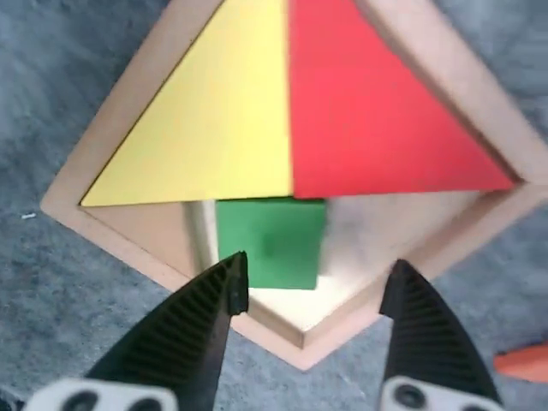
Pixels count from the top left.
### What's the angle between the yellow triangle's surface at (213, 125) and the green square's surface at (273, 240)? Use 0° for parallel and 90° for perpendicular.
2°

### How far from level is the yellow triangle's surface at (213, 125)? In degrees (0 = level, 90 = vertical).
2°

